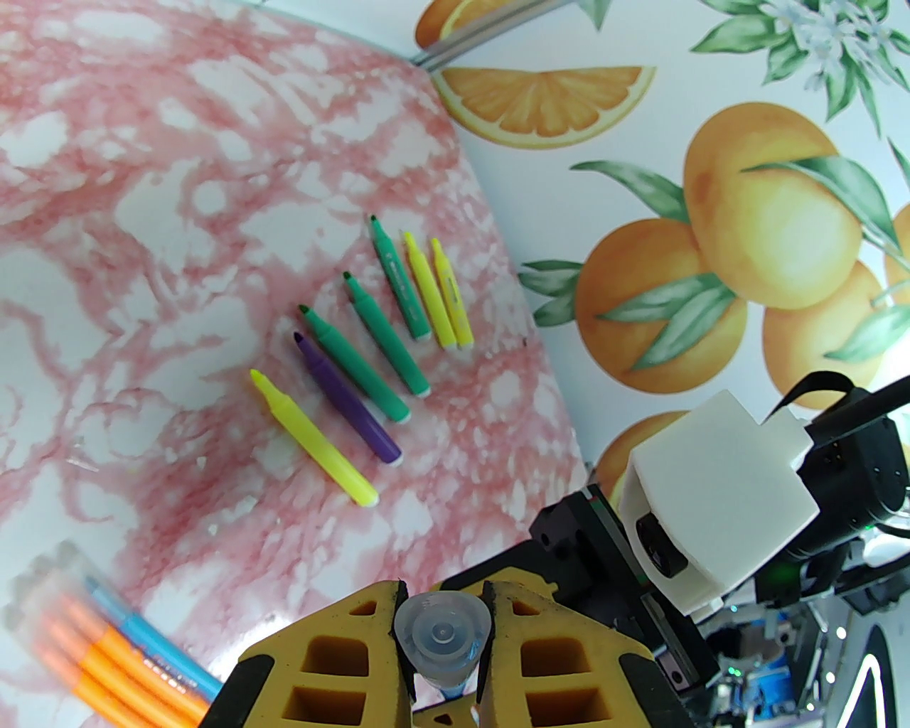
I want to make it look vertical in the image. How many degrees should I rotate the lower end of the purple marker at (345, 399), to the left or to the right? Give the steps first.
Ends: lower (397, 465); upper (295, 331)
Result: Turn it left by 38 degrees.
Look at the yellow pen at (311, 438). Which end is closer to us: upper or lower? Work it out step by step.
Ends: upper (251, 369); lower (374, 505)
Axis, lower to upper (right, down, forward): x=-0.52, y=-0.75, z=-0.41
Result: Upper.
